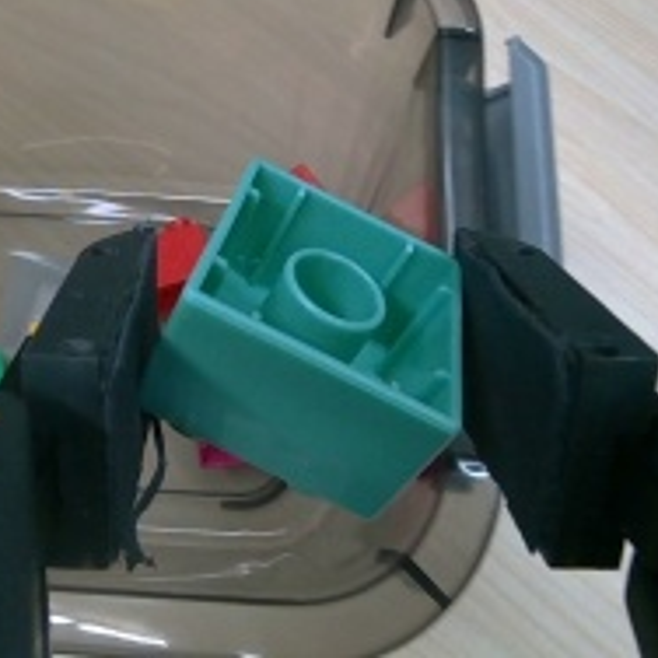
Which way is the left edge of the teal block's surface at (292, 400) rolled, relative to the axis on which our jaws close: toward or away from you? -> Away
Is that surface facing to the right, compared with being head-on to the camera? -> No
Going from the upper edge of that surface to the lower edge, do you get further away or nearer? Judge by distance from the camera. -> Further away
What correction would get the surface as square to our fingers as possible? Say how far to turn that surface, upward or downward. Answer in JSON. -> {"turn": "up", "degrees": 14}
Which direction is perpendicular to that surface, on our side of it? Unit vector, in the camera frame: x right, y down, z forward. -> x=-0.20, y=0.60, z=-0.78
